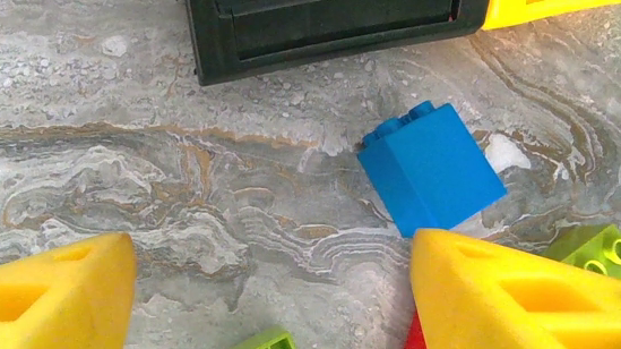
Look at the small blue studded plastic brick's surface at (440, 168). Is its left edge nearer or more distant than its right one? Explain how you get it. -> Normal (right, down, forward): x=0.20, y=-0.19, z=-0.96
Result: nearer
